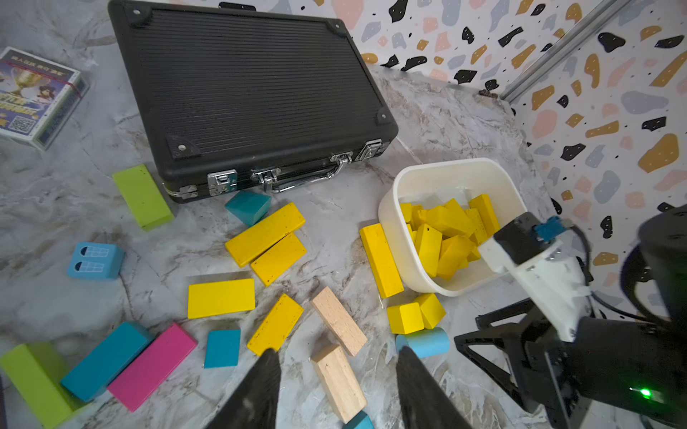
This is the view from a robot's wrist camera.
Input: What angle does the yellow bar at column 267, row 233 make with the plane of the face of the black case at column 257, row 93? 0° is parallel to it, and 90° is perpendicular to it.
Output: 1 degree
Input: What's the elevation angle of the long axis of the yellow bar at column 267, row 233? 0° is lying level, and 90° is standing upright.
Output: 1 degree
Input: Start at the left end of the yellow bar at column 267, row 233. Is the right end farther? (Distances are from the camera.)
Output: yes
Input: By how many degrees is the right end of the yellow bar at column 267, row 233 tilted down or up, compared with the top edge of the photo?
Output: 36 degrees up
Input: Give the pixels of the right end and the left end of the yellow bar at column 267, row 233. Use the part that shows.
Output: column 299, row 210 and column 233, row 258
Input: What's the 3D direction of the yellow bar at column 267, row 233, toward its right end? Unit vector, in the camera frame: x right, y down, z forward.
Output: x=0.68, y=-0.53, z=0.51
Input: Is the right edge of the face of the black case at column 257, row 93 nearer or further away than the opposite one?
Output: further away
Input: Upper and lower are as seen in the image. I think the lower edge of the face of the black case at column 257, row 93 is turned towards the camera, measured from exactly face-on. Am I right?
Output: yes
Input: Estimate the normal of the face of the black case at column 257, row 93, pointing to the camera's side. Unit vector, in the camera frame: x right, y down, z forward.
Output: x=0.37, y=-0.36, z=-0.85
